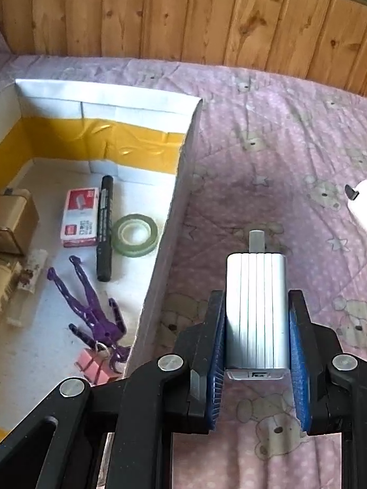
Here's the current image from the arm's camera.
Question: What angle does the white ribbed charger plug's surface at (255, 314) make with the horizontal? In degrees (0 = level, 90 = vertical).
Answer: 13°

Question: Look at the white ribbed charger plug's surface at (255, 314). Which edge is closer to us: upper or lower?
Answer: lower

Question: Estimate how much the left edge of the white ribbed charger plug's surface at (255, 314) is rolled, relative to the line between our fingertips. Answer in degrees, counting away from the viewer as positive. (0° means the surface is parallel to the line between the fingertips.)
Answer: -2

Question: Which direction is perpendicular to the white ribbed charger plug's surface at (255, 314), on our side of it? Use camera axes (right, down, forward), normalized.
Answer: [-0.13, -0.47, -0.87]

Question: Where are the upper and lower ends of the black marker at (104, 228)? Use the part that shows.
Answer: (107, 175) and (103, 282)

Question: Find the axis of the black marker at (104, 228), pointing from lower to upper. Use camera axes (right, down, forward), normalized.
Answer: [-0.13, -0.81, 0.58]

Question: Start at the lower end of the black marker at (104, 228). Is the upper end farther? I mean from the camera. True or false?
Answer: true

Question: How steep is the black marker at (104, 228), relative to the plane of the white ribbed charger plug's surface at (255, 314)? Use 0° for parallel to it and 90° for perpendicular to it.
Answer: 6°

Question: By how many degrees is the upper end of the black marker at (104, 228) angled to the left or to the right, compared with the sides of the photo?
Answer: right by 2°

